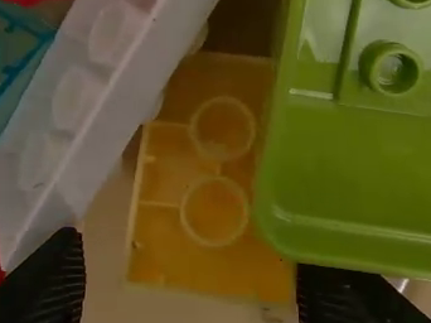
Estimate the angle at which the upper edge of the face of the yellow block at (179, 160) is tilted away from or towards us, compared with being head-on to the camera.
2 degrees towards us
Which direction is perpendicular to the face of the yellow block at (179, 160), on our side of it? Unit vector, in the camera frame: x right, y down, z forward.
[-0.01, 0.04, -1.00]
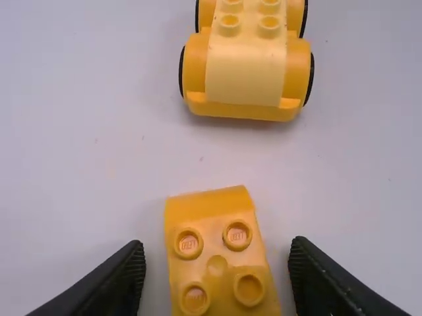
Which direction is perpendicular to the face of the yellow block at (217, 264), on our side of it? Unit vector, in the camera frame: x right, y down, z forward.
[-0.02, -0.44, -0.90]
